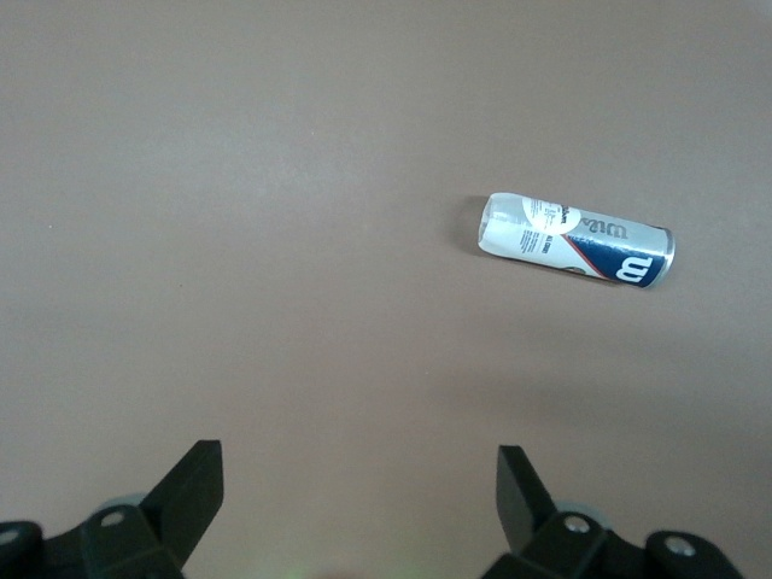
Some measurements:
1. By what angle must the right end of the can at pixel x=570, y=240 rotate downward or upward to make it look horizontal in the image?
Turn it 14 degrees up.
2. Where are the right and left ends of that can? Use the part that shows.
x=670, y=264 and x=481, y=219
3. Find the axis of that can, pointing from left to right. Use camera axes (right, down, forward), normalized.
x=0.97, y=0.24, z=-0.05
